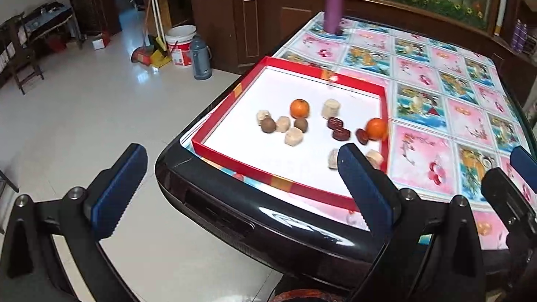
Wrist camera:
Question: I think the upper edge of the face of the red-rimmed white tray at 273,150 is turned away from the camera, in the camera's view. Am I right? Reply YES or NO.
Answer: YES

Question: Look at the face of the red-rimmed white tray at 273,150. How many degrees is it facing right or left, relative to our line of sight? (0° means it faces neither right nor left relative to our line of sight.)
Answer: Right by 5°

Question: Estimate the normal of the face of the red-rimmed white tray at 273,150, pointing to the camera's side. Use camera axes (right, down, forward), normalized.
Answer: x=0.05, y=-0.62, z=-0.79

